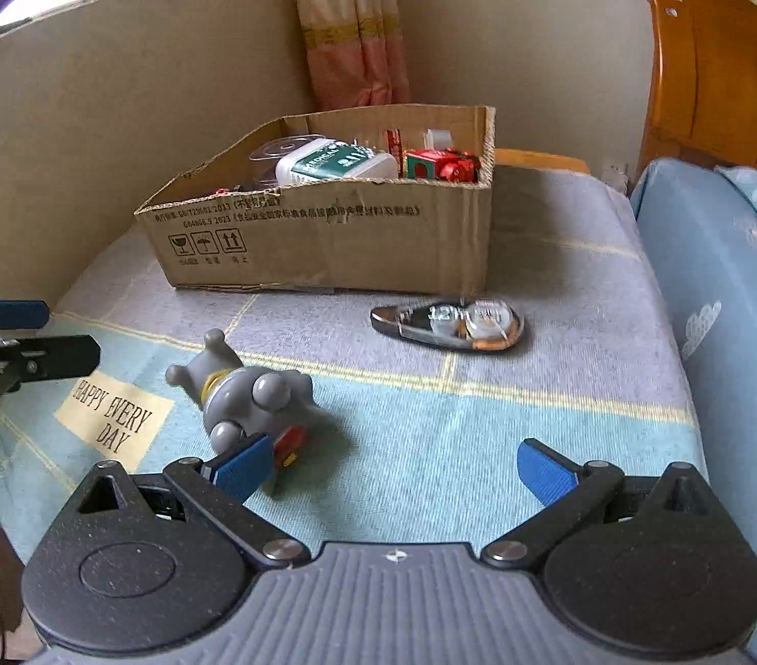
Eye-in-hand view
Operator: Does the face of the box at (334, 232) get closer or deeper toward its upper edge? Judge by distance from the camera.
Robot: Closer.
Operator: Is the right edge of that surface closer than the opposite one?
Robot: Yes.
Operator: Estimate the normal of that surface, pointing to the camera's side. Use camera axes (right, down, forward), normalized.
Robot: (-0.23, 0.71, -0.67)
